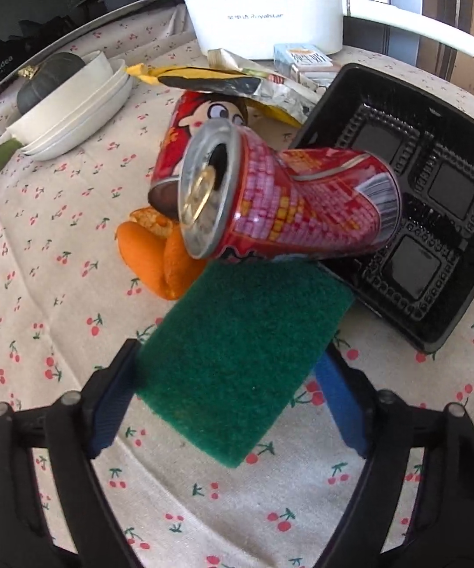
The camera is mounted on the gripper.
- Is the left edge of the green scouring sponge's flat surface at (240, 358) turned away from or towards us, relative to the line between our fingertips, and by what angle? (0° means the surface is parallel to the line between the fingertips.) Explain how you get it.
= Normal (right, down, forward): x=-0.02, y=-0.38, z=-0.93
Line between the fingertips: x=1.00, y=0.01, z=0.05
Result: 4 degrees away
